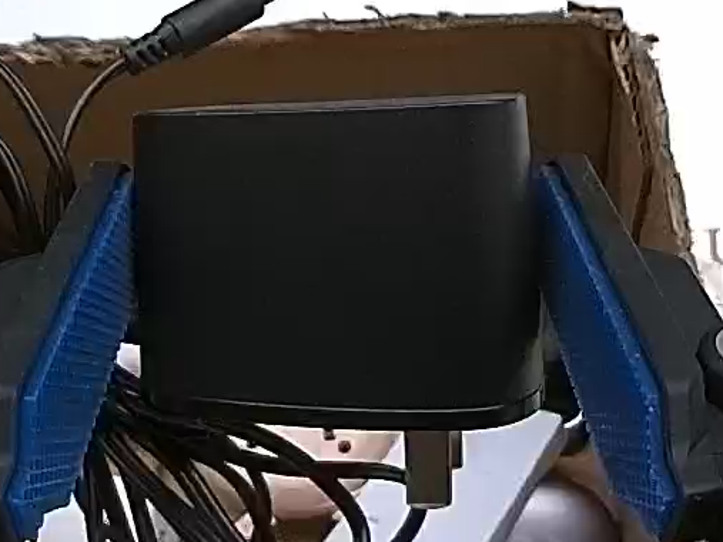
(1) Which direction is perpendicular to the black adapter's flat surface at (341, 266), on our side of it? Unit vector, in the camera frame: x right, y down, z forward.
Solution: (-0.16, 0.09, -0.98)
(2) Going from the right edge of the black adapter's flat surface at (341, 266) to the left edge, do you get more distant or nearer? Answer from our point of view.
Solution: more distant
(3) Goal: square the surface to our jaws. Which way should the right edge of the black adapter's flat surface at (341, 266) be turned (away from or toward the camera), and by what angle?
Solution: turn it 11° away from the camera
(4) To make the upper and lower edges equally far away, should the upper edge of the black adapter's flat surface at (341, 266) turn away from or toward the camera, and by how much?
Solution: turn it 5° away from the camera
